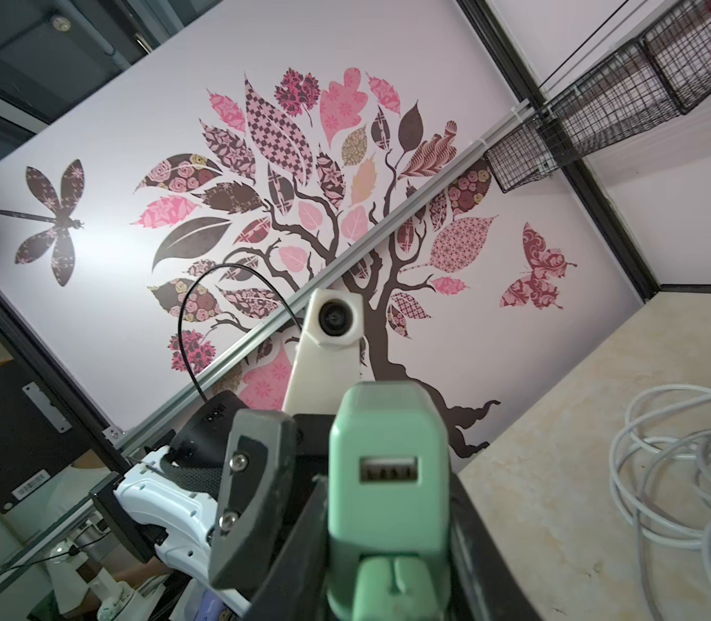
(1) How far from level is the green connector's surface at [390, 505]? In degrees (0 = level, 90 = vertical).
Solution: 80°
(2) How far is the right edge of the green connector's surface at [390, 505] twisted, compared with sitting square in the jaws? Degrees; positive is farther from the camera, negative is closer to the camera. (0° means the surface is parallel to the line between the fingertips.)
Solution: -1
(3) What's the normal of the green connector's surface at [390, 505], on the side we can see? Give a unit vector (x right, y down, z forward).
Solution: x=-0.09, y=-0.05, z=-0.99
